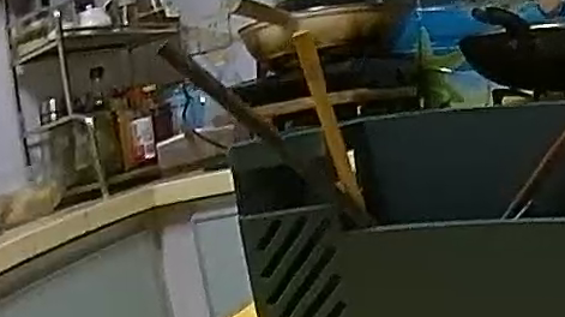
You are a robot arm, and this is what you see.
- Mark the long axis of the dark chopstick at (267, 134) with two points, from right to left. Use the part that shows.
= (368, 228) and (164, 45)
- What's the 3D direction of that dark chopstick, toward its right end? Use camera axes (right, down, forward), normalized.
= x=0.72, y=0.68, z=0.10
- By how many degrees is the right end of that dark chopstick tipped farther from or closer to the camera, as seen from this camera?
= farther by 4 degrees
